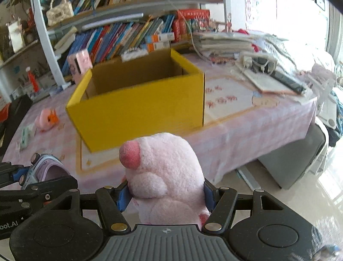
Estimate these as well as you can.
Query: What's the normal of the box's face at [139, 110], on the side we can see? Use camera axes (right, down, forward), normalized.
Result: (0.25, 0.63, -0.73)
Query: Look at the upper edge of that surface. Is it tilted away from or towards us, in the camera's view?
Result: Towards
